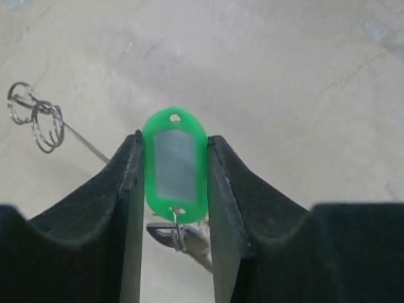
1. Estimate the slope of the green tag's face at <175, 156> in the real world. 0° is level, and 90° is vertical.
22°
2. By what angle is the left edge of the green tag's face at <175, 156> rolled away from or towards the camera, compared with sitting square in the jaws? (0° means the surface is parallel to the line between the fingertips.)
3° away from the camera
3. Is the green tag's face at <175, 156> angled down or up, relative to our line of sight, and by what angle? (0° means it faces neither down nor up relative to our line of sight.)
17° down
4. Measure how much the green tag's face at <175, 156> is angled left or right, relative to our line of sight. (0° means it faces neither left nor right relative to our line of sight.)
4° left
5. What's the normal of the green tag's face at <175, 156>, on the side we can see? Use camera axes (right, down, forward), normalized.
x=-0.01, y=0.29, z=-0.96
